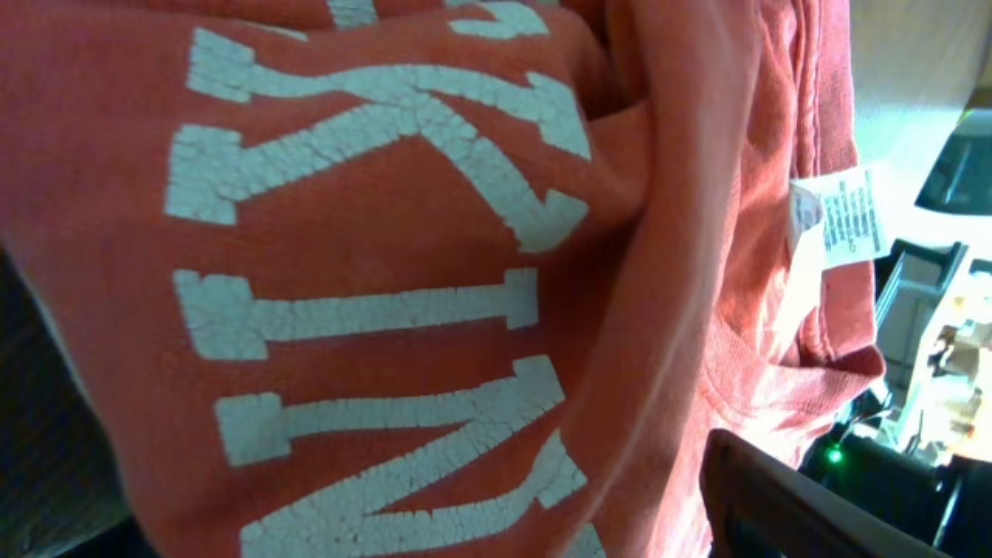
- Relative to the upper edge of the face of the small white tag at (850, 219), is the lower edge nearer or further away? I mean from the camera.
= Further away
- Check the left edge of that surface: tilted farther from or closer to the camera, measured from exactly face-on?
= Closer
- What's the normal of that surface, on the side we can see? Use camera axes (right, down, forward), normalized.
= x=0.11, y=0.41, z=-0.91
